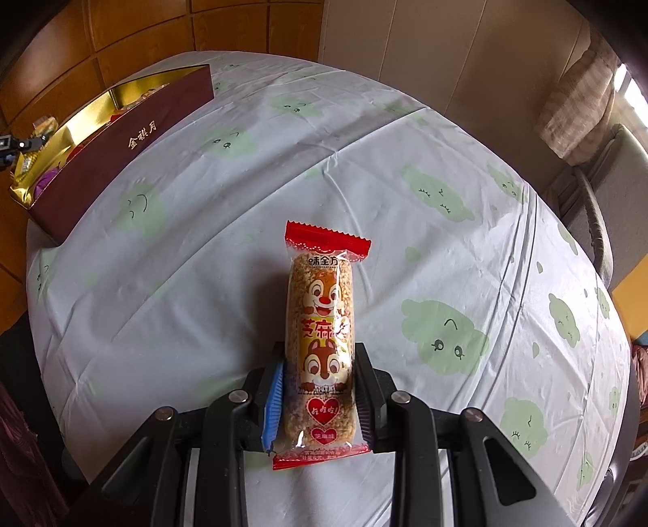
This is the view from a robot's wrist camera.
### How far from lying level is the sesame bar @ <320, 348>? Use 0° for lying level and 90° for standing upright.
4 degrees

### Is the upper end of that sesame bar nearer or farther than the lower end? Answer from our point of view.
Farther

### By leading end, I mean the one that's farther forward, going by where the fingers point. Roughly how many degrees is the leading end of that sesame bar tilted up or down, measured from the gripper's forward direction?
Up by 54 degrees

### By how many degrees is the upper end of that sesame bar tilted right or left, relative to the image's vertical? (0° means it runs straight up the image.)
Right by 2 degrees

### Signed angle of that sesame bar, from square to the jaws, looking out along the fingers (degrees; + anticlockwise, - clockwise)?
-2

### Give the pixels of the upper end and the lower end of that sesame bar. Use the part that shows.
<323, 222> and <315, 473>

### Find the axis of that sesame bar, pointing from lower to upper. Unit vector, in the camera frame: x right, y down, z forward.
(0.02, -0.90, 0.44)

